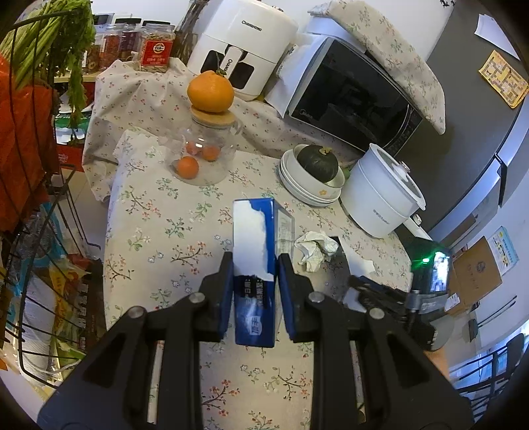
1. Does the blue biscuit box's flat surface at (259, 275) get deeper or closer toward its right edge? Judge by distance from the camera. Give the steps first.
Normal (right, down, forward): x=-0.17, y=-0.14, z=-0.98
Result: closer
